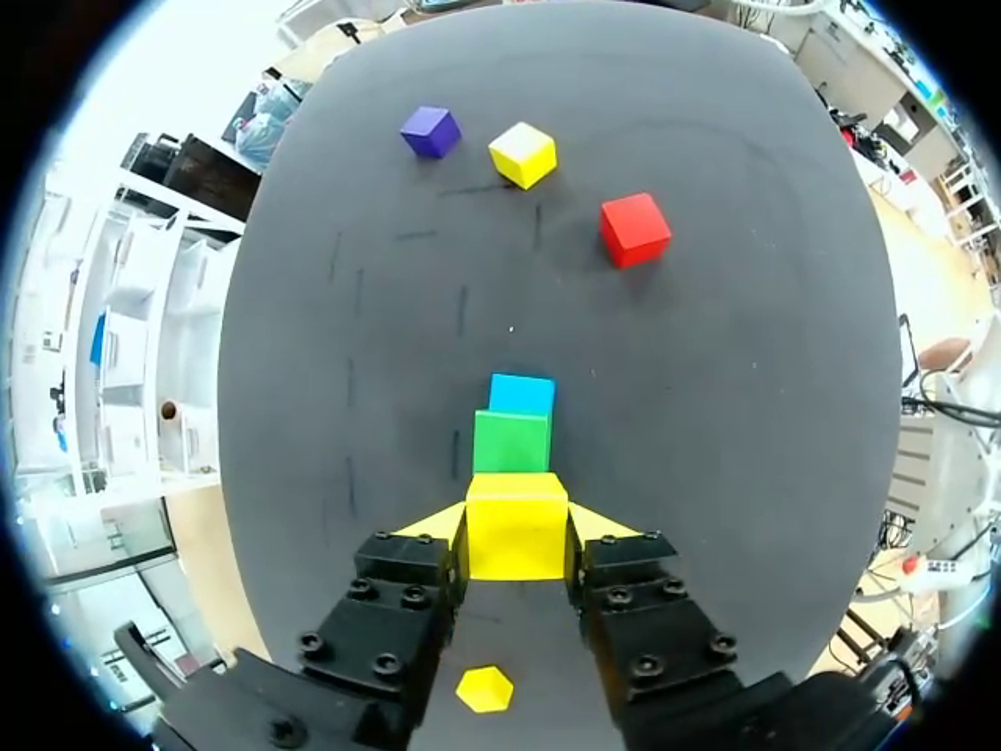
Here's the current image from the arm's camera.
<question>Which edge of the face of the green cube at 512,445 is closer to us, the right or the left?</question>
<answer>right</answer>
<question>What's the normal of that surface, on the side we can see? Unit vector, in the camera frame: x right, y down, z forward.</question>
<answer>x=-0.21, y=-0.07, z=-0.98</answer>
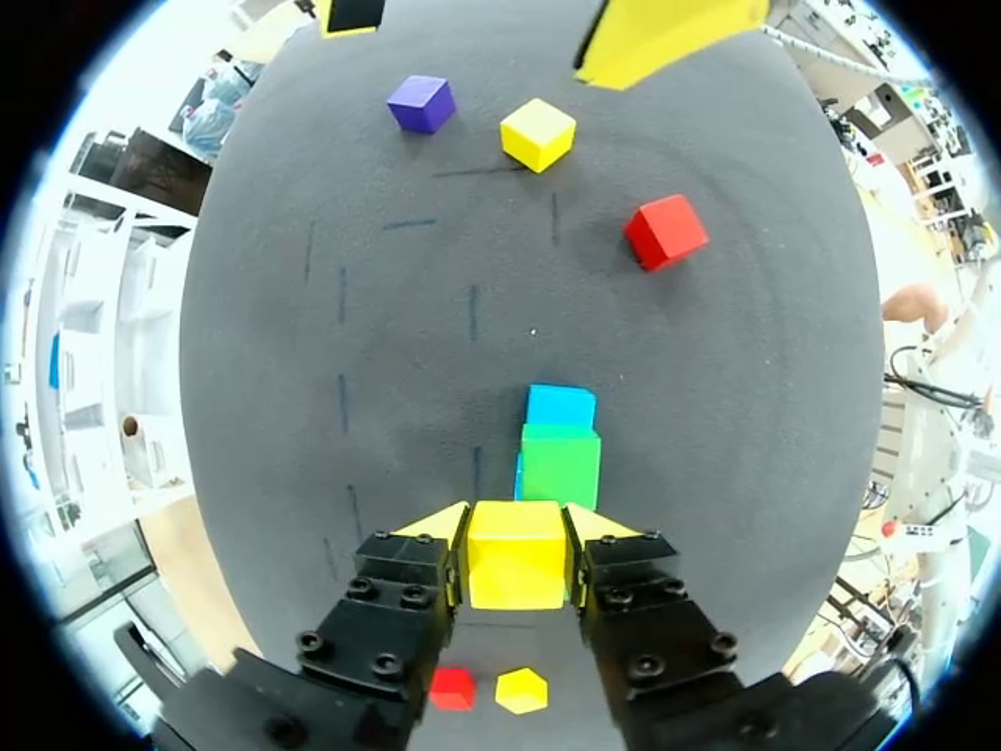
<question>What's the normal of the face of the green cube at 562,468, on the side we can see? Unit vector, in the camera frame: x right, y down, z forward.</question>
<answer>x=-0.07, y=0.02, z=-1.00</answer>
